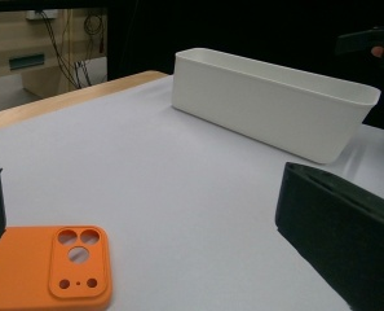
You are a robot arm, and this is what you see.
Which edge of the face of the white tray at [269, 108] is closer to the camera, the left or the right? right
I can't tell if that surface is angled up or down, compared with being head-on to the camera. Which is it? down
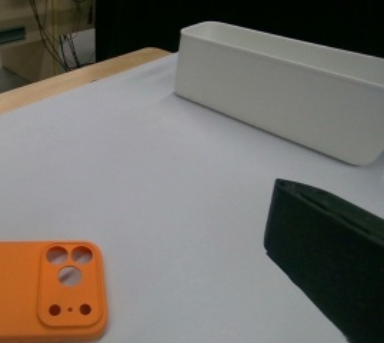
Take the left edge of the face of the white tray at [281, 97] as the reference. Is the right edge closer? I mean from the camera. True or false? true
